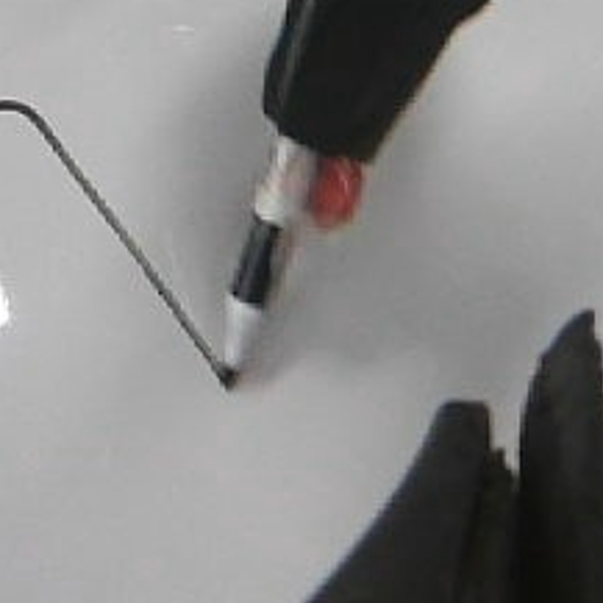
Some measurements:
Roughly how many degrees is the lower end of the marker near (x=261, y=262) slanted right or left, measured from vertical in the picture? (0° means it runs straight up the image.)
17 degrees left
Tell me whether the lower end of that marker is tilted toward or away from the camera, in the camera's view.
away from the camera
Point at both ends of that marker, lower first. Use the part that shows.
(x=222, y=385) and (x=298, y=141)
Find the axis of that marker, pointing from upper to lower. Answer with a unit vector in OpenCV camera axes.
(-0.27, 0.84, 0.46)
